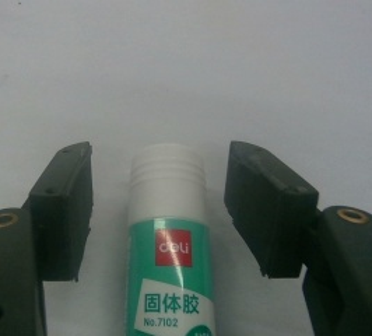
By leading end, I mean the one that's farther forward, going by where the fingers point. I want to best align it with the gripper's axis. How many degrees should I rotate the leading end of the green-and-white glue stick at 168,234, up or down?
Turn it down by 41°.
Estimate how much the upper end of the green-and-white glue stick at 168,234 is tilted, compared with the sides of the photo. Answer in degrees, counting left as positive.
1
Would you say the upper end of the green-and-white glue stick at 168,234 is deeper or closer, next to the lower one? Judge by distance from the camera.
Deeper.
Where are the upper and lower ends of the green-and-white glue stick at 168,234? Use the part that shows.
166,145 and 170,335
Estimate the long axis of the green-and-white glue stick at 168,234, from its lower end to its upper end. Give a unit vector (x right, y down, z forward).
[-0.05, -0.86, 0.51]
